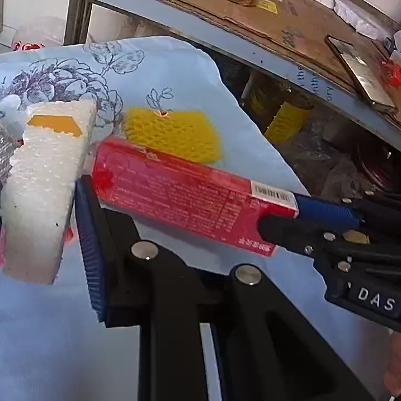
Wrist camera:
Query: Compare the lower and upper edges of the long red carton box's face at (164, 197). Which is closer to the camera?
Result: The upper edge
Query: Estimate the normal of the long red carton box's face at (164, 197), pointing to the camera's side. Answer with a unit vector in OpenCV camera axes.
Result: [-0.01, 0.51, -0.86]
